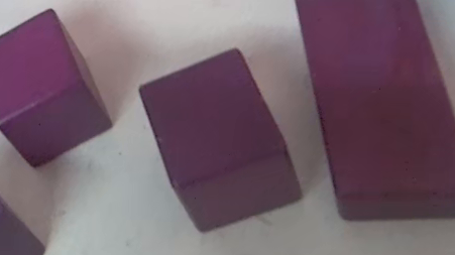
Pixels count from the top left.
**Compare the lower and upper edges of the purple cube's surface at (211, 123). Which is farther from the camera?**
Upper.

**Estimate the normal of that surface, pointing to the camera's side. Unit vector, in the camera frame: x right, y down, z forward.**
(-0.16, -0.39, -0.91)

